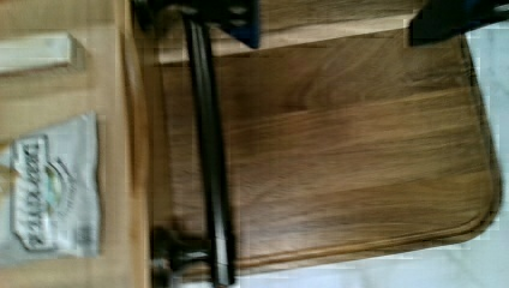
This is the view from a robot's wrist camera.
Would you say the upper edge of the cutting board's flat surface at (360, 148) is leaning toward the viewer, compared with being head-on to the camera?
no
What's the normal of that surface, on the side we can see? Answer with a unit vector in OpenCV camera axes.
(-0.02, -0.19, -0.98)
